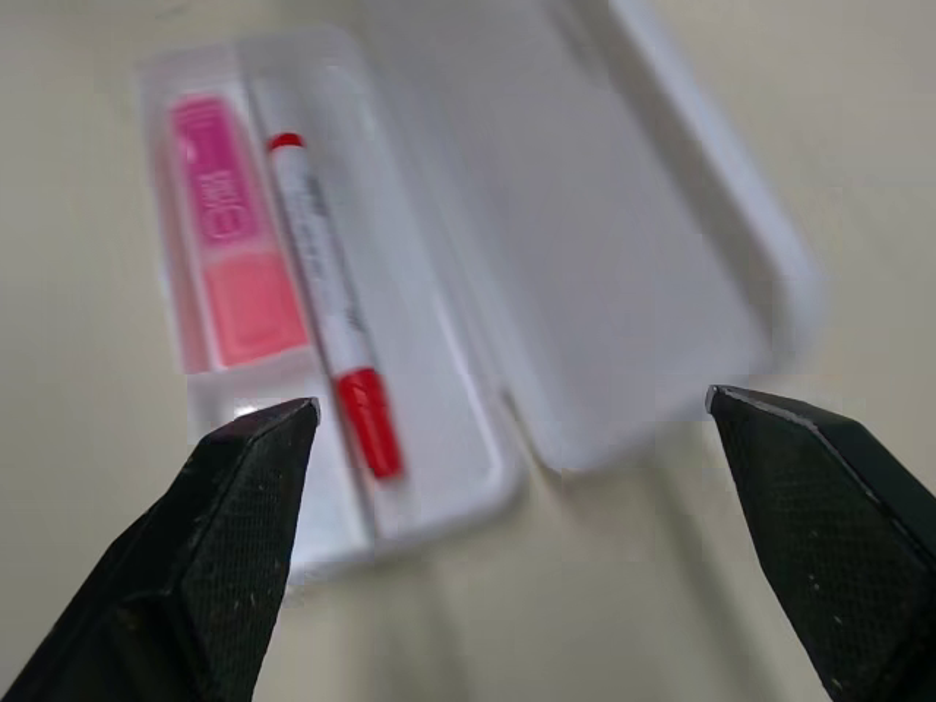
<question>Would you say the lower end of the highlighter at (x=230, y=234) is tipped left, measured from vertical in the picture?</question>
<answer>no</answer>
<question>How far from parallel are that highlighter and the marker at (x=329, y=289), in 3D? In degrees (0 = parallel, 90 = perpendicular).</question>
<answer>1°</answer>
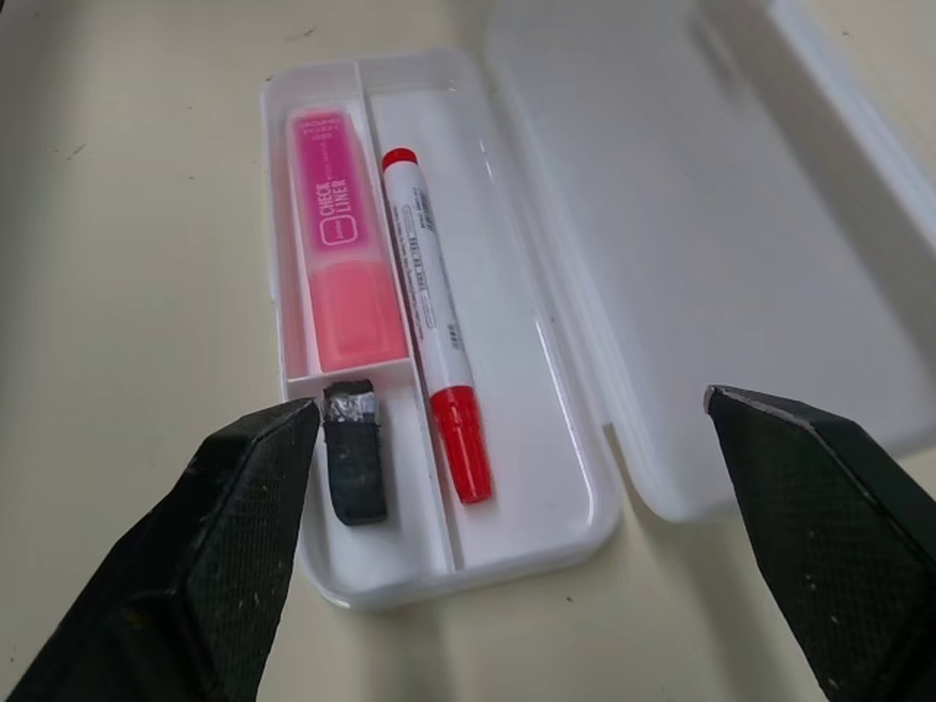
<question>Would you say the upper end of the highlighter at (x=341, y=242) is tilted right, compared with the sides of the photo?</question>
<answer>no</answer>
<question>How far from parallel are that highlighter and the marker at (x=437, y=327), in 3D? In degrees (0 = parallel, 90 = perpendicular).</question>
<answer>3°</answer>
